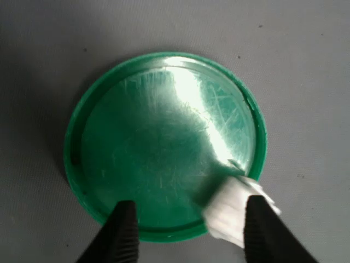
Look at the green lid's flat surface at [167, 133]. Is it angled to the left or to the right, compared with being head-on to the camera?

to the right

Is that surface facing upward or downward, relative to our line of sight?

downward

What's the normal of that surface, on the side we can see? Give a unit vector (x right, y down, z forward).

[0.17, 0.31, -0.93]

